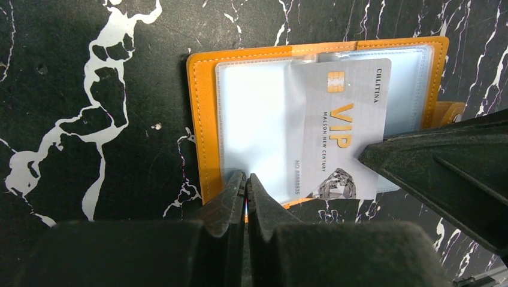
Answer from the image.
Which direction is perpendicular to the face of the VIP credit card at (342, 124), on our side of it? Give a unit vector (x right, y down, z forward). (-0.08, 0.37, -0.92)
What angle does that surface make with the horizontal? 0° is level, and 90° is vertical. 30°
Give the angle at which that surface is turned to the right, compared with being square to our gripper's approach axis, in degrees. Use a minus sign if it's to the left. -7
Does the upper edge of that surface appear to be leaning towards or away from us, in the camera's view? towards
